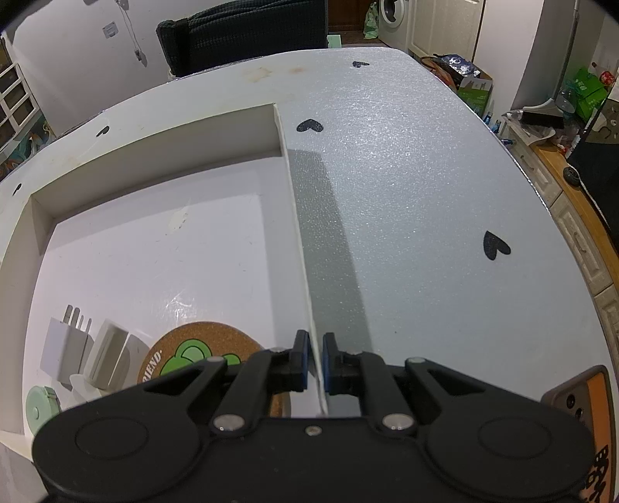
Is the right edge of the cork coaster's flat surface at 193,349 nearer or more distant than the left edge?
Nearer

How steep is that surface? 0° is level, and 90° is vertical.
1 deg

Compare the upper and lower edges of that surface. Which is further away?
The upper edge

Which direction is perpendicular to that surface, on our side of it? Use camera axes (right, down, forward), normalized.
x=-0.08, y=-0.53, z=-0.84

